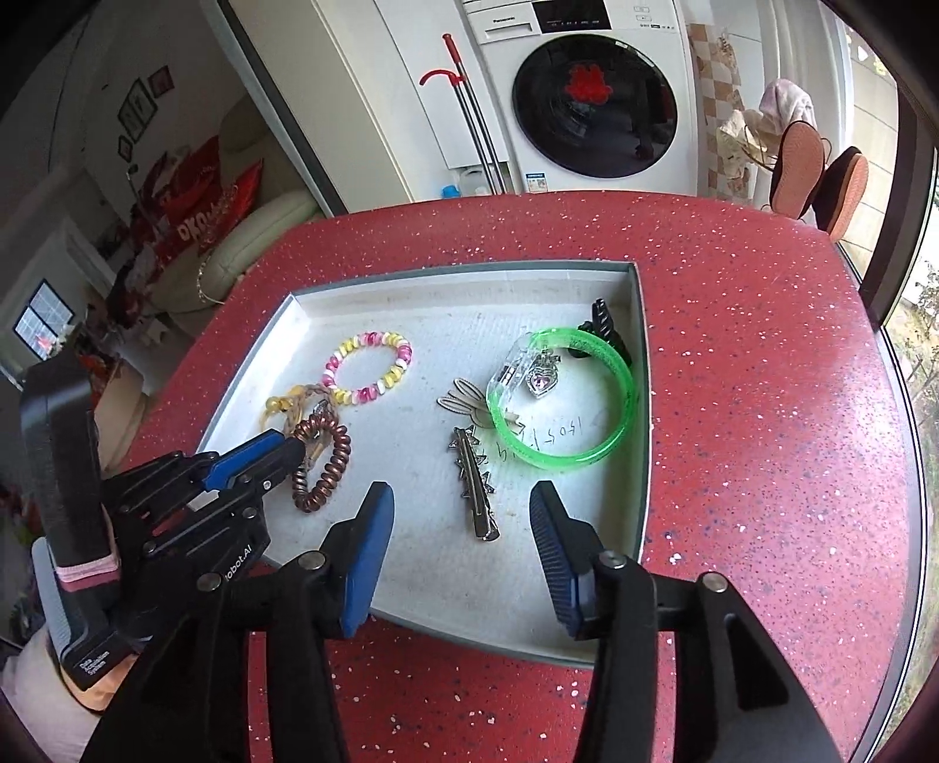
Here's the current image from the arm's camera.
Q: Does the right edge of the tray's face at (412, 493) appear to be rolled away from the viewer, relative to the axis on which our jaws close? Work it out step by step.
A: Normal (right, down, forward): x=-0.29, y=-0.57, z=-0.77
Line between the fingertips: x=1.00, y=0.00, z=0.03
Result: No.
